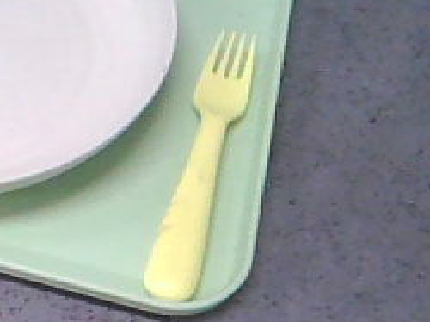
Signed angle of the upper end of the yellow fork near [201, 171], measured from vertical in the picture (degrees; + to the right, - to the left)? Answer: 16
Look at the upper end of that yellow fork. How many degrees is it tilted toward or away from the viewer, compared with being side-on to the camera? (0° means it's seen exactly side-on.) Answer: 44 deg away from the viewer
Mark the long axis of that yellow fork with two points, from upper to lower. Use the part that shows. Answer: [240, 33] and [165, 299]
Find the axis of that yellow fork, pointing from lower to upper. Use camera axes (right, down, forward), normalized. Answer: (0.16, -0.70, 0.69)
